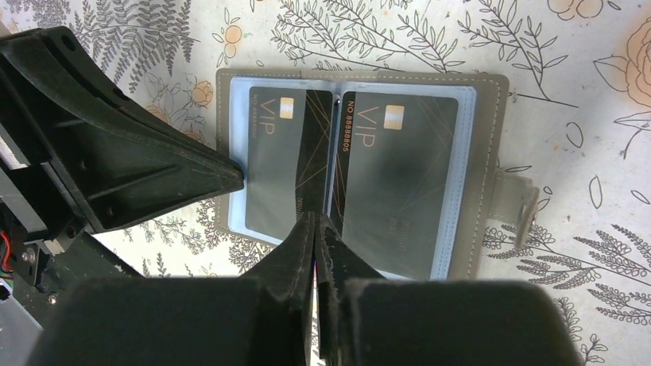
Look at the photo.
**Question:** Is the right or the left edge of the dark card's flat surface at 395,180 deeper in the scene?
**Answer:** the left edge

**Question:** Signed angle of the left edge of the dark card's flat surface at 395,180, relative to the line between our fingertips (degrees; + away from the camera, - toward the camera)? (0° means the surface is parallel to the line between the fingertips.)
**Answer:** 25

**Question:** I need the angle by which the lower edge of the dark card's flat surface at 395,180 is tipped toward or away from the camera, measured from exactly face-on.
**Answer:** away from the camera by 6°

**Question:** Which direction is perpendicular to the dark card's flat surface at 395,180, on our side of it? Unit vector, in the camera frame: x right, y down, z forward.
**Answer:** x=-0.41, y=0.10, z=-0.91

